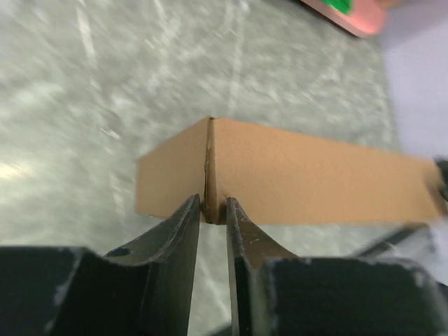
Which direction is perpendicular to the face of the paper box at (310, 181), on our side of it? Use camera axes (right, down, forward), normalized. [0.50, -0.19, -0.85]
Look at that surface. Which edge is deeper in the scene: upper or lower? Upper
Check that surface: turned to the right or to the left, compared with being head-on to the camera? Right
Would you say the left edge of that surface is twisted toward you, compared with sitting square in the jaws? Yes
